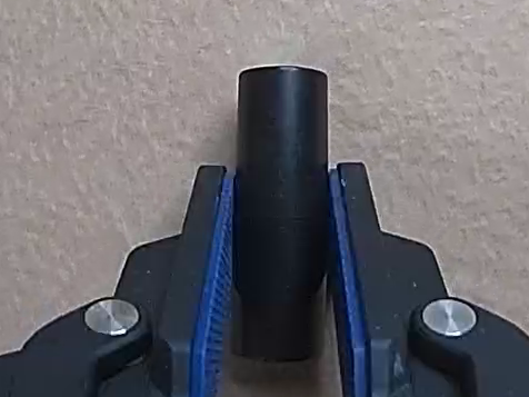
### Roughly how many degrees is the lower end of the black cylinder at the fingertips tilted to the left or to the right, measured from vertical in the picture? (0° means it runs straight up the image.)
left by 1°

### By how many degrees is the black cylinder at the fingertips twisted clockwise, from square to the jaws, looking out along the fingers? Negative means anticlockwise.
1

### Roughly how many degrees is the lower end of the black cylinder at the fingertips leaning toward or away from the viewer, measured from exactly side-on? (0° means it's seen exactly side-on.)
away by 4°

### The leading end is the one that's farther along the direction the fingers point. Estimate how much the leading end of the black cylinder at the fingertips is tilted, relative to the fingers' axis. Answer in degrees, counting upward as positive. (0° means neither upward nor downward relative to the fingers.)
62

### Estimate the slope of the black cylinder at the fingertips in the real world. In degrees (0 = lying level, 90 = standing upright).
4°

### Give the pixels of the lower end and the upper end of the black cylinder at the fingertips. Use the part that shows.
(279, 360) and (283, 65)

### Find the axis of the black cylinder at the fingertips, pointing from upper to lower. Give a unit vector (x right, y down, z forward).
x=-0.02, y=1.00, z=0.05

